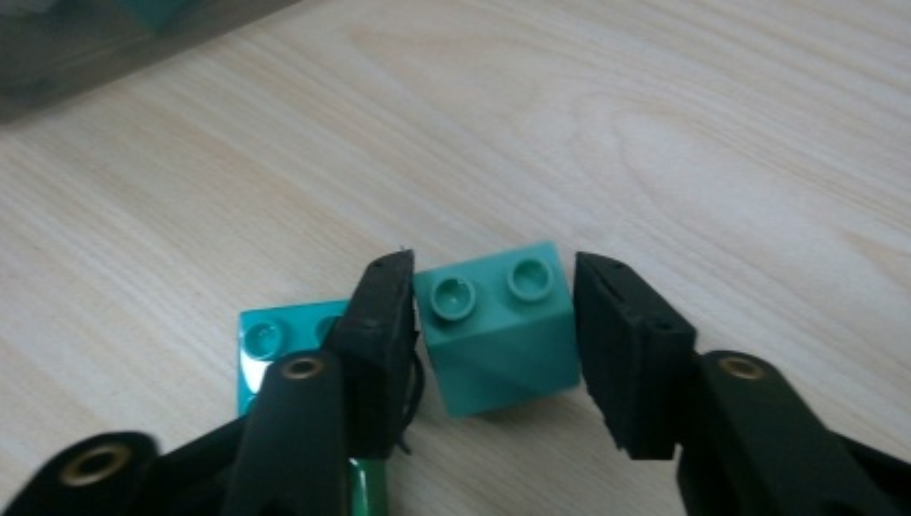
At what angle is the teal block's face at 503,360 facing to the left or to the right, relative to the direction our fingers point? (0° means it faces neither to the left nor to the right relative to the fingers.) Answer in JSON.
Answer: {"direction": "right", "degrees": 9}
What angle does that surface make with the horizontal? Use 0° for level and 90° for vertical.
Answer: 37°
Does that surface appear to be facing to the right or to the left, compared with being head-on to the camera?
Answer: right
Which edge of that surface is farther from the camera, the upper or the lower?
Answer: lower
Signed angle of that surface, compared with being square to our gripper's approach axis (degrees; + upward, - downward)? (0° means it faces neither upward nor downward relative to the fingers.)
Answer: -3
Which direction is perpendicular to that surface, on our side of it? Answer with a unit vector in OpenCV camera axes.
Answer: x=0.16, y=0.35, z=-0.92
